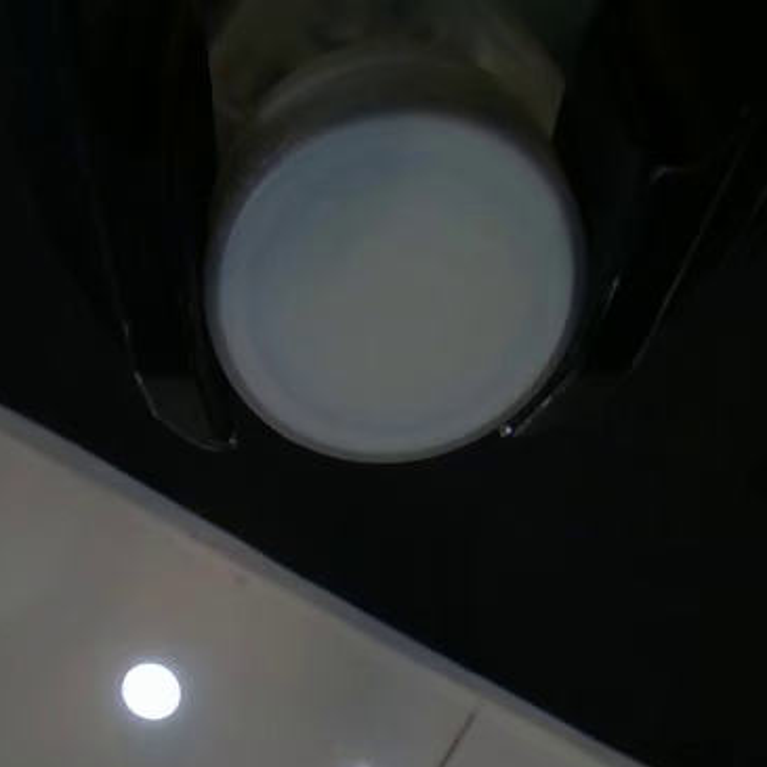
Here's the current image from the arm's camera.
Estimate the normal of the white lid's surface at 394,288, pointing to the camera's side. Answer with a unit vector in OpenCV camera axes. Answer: x=0.08, y=0.47, z=-0.88
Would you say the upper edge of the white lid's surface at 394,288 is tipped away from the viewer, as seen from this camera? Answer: No
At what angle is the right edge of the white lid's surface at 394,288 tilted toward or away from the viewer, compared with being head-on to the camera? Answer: 6° away from the viewer
